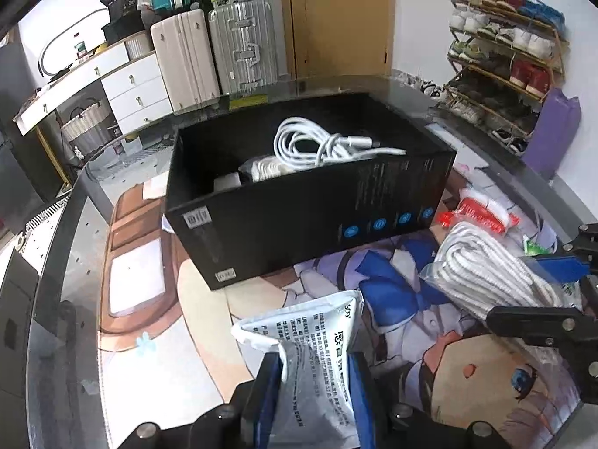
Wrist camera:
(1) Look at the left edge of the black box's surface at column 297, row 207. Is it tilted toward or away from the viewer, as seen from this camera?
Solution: Toward the viewer.
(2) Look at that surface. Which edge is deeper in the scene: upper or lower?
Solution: The lower edge.
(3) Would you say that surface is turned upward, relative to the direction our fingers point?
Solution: No.
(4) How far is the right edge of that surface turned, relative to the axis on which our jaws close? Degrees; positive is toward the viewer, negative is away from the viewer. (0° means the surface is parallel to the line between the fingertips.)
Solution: -19
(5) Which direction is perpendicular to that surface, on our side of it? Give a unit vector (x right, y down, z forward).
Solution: (0.30, 0.65, -0.70)
